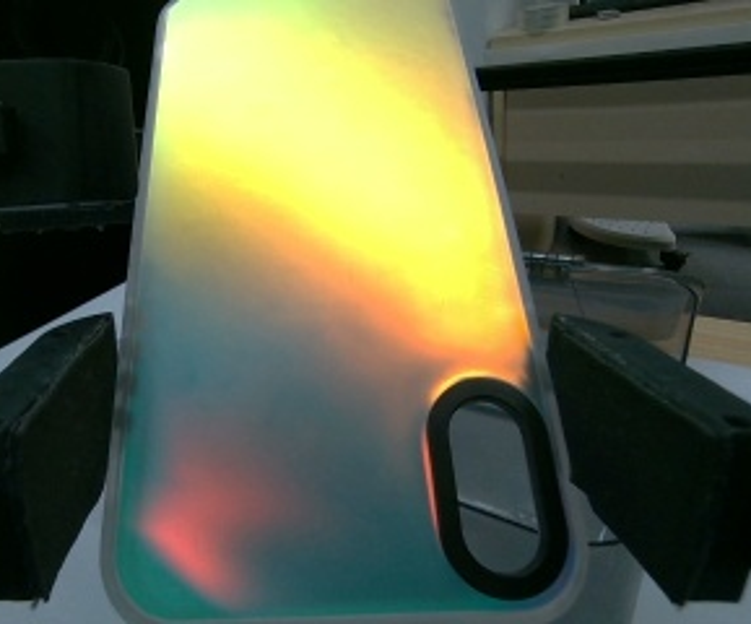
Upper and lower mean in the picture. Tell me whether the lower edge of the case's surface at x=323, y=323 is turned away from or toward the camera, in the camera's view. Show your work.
Normal (right, down, forward): (0.16, -0.36, -0.92)
Result: toward the camera
